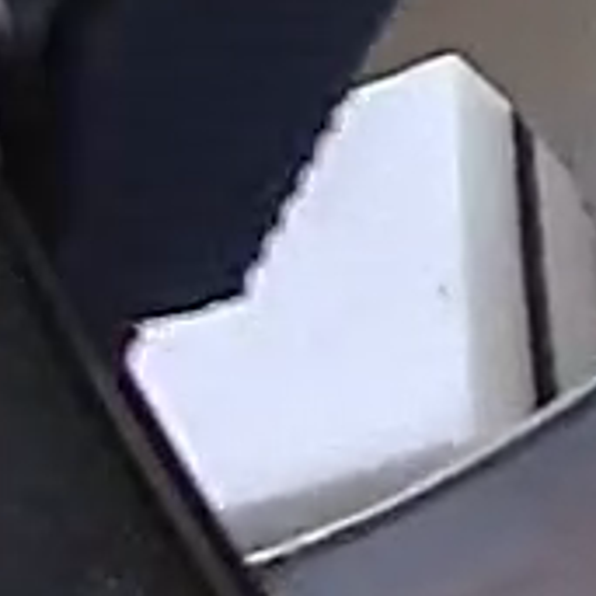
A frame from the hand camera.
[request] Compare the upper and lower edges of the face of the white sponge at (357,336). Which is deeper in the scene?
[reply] the upper edge
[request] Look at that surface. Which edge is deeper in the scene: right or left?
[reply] the left edge
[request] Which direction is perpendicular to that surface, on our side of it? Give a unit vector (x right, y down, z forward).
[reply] [-0.59, -0.55, -0.59]
